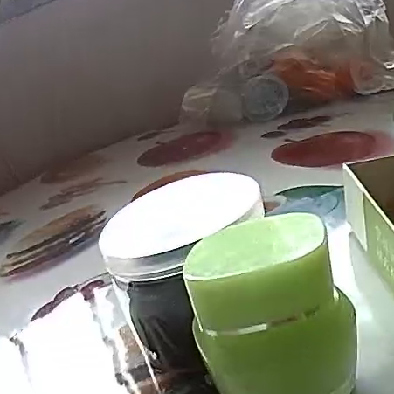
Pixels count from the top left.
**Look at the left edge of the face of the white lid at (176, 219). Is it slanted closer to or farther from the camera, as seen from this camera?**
Farther from the camera

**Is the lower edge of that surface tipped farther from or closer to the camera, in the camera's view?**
Closer to the camera

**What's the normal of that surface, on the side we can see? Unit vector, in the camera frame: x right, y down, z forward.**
x=-0.25, y=-0.89, z=-0.39

